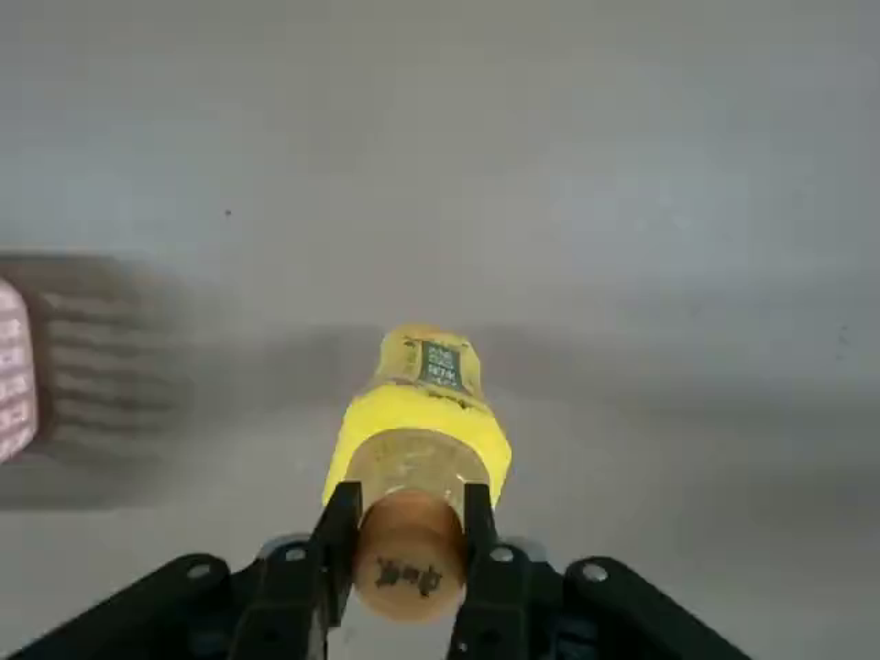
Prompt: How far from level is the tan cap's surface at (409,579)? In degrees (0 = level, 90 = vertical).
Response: 7 degrees.

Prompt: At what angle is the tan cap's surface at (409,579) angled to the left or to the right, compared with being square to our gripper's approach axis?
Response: 0 degrees.

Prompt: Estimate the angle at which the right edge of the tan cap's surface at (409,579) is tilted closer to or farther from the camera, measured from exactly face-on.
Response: Closer by 4 degrees.

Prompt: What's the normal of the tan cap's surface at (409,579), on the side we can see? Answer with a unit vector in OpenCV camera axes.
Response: (-0.02, 0.06, -1.00)

